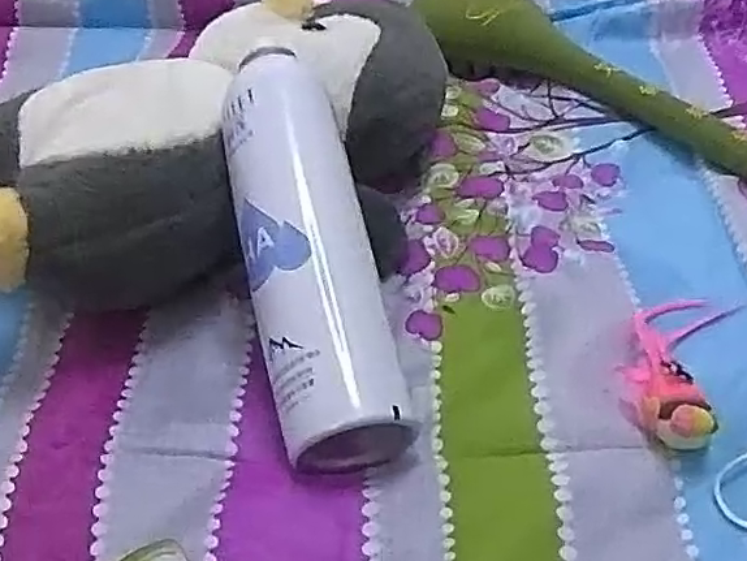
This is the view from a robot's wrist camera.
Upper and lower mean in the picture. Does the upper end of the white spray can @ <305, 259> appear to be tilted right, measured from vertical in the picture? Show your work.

Ends: upper <264, 47>; lower <357, 470>
Result: no

